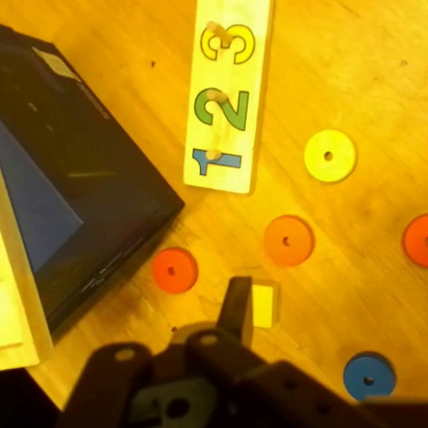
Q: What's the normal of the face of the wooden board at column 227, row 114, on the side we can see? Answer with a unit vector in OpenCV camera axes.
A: [-0.40, 0.12, -0.91]
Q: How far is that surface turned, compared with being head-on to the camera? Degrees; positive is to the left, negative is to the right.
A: 22
